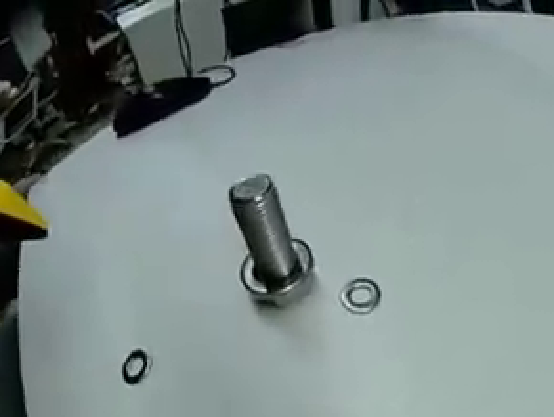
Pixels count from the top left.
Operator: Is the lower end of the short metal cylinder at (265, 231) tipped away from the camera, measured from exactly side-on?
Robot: Yes.
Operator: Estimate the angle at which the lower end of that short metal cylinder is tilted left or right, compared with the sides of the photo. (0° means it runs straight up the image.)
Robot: Right by 19°.
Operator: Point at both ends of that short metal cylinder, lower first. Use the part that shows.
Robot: (284, 286) and (247, 177)
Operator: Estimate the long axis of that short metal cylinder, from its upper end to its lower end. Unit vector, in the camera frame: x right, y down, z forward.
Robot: (0.24, 0.76, 0.61)
